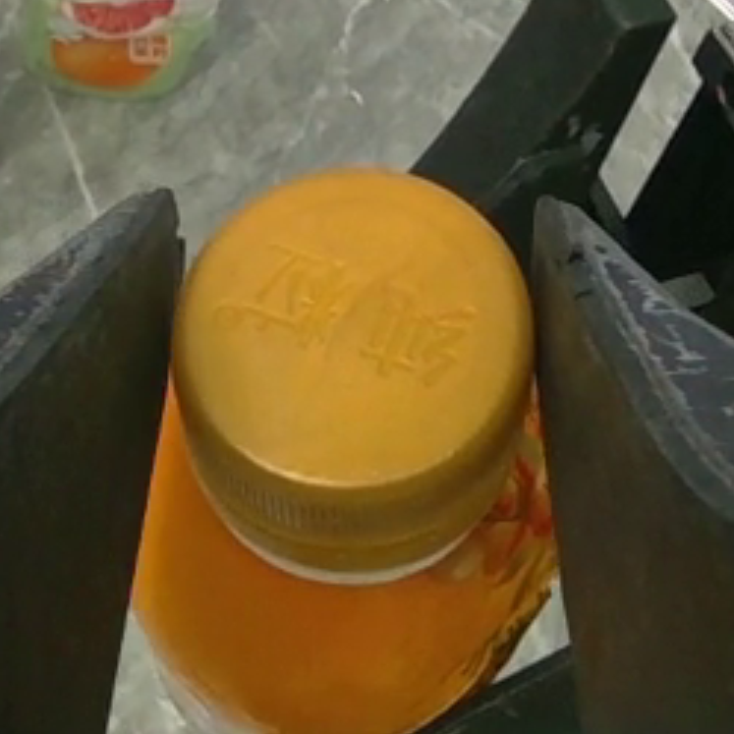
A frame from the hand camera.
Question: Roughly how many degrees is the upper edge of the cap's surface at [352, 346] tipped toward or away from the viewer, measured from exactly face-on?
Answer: 20° away

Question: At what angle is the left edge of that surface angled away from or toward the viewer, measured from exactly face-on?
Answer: 0°

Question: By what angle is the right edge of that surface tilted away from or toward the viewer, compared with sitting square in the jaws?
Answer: 2° away

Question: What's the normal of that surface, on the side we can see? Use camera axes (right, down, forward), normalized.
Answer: [0.00, -0.33, -0.94]

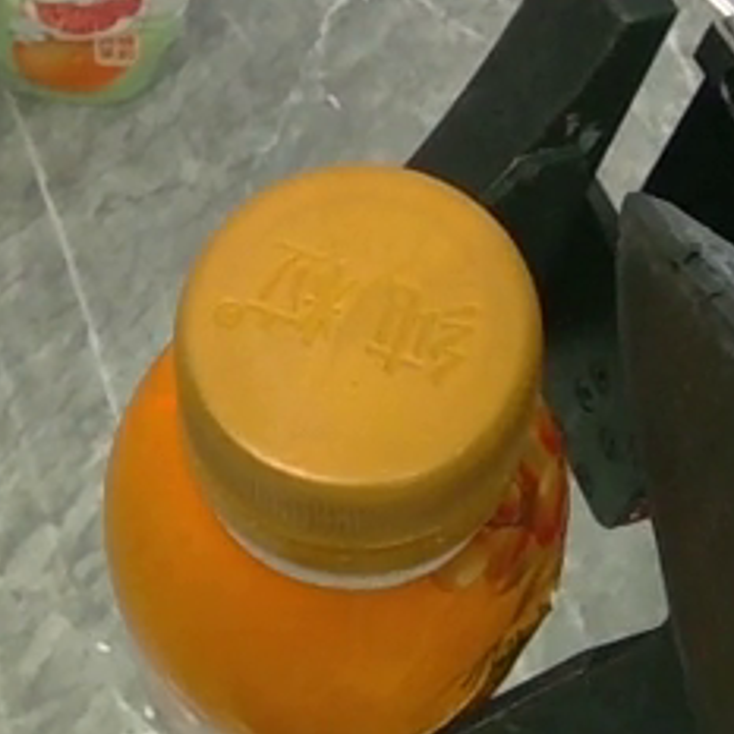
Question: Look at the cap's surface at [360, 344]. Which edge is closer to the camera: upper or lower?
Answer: lower

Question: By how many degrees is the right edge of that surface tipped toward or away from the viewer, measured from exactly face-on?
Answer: 5° toward

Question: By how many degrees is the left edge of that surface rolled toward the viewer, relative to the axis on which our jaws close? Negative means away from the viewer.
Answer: -5

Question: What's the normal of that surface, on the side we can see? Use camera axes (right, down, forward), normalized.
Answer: [-0.07, -0.34, -0.94]

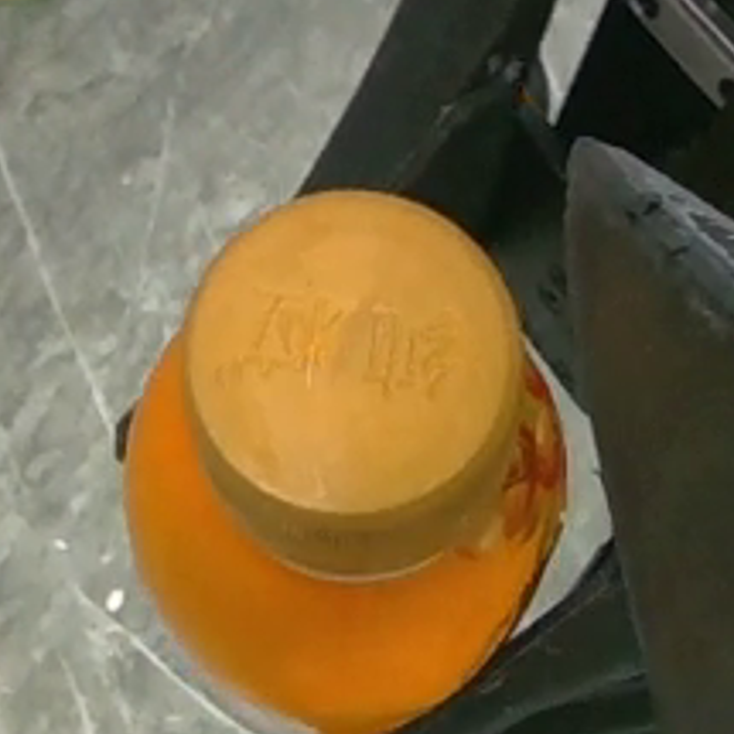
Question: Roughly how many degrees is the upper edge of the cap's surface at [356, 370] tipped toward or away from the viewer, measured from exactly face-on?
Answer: 13° away

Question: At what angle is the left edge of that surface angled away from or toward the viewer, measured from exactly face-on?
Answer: 6° away

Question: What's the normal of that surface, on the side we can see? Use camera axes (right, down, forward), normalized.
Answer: [-0.09, -0.23, -0.97]

